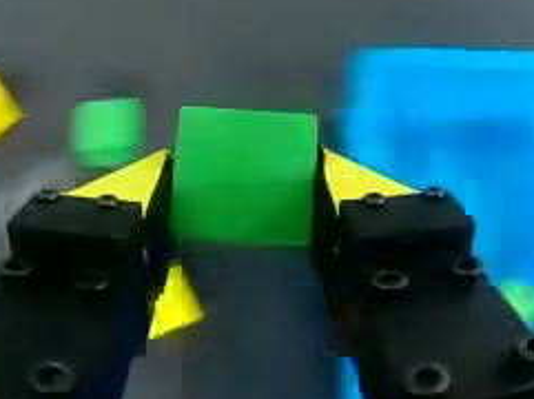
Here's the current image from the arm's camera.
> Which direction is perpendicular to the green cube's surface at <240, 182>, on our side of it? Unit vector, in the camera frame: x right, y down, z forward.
(0.00, -0.17, -0.99)
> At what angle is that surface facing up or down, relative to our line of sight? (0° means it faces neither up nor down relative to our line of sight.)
12° up
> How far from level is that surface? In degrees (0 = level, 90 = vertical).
9°
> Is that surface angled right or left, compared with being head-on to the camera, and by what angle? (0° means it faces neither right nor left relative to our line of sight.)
3° left
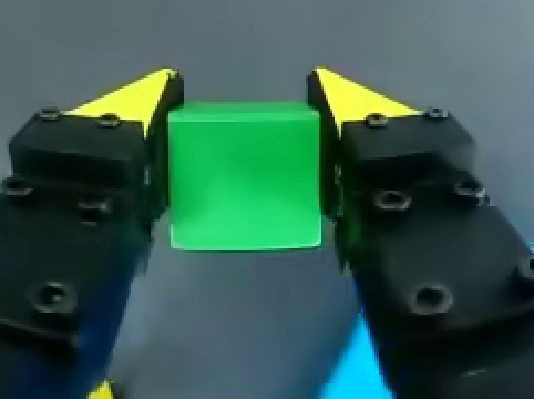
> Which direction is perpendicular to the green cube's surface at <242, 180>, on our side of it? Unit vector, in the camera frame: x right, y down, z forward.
(0.10, 0.29, -0.95)
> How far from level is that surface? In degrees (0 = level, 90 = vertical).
13°
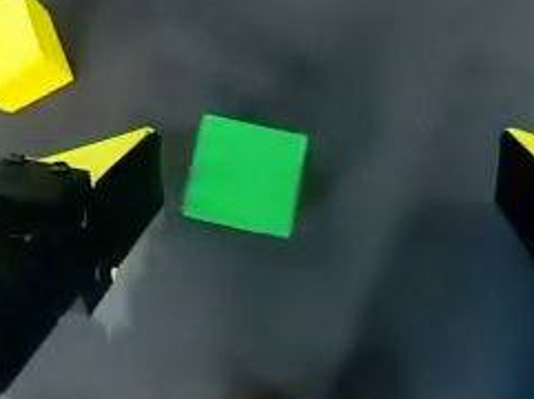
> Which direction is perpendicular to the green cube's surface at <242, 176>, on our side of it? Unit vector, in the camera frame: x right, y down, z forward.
(0.02, -0.01, -1.00)
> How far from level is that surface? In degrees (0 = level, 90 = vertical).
1°
